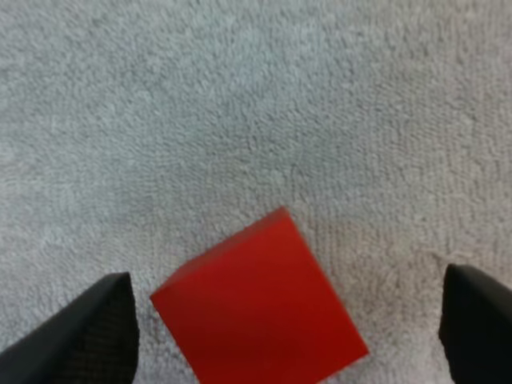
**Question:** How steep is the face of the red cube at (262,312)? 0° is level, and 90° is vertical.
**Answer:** 1°

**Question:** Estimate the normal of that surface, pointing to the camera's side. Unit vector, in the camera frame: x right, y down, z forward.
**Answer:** x=-0.01, y=0.00, z=-1.00

